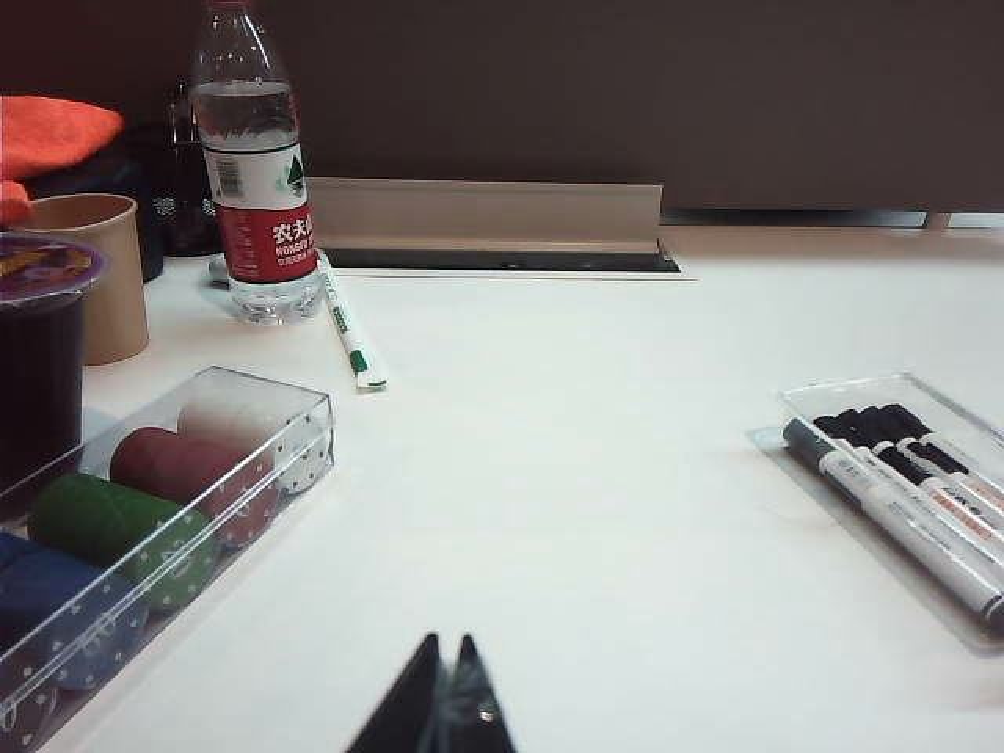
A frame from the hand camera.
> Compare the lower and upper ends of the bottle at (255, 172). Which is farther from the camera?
the lower end
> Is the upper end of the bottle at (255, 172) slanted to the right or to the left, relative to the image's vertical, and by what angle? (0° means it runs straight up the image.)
to the left by 10 degrees
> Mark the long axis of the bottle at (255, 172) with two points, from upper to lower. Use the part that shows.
(225, 0) and (282, 322)
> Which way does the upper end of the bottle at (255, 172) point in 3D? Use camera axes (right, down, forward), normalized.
(-0.01, -0.88, -0.47)
